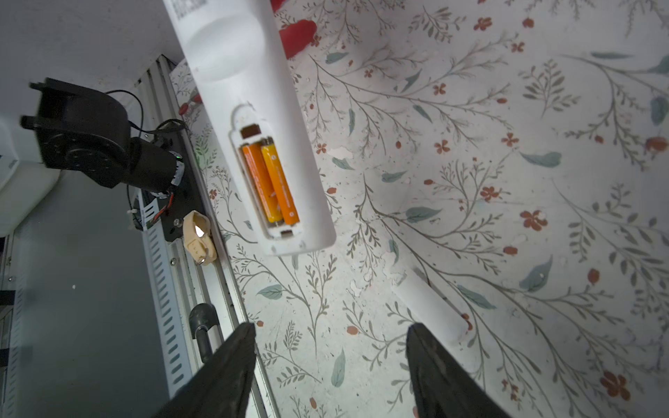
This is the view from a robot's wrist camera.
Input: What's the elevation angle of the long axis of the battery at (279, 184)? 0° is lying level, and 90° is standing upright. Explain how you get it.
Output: Ends: lower (293, 224); upper (265, 142)
Axis, upper to lower (right, down, forward): (0.28, 0.91, 0.30)
Up: (-0.37, -0.25, -0.90)
Result: 37°
